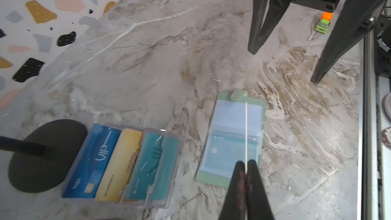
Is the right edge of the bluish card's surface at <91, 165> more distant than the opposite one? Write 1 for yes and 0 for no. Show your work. Normal (right, down, forward): (0.66, -0.12, -0.74)
Result: 1
